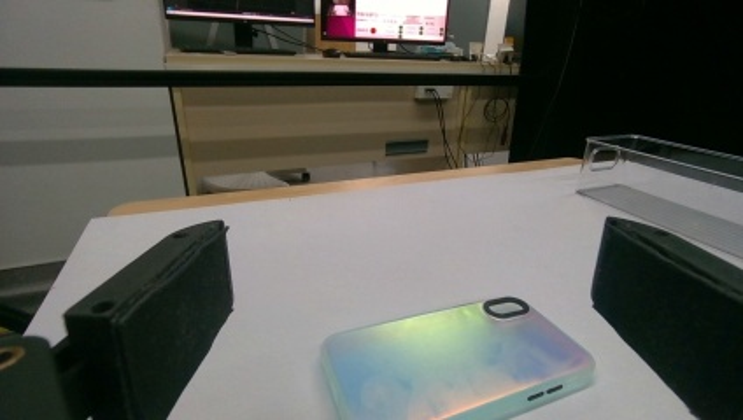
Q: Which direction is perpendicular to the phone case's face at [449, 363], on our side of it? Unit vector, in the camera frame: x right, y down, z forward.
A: (0.02, -0.89, -0.46)
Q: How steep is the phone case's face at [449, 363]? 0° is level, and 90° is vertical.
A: 4 degrees.
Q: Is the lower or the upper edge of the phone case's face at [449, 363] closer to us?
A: The lower edge.
